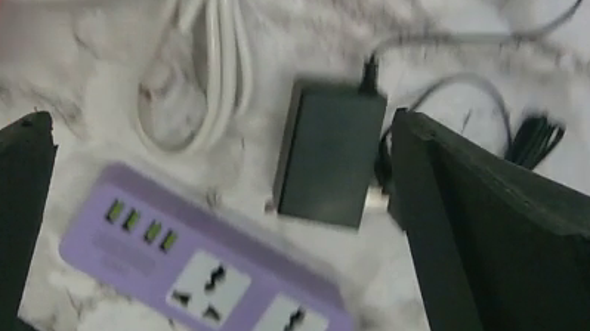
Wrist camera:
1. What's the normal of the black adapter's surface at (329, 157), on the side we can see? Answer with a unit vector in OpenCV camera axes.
[0.12, 0.35, -0.93]
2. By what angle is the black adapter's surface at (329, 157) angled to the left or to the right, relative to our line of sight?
to the right by 11 degrees
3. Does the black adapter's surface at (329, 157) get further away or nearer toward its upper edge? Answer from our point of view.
nearer
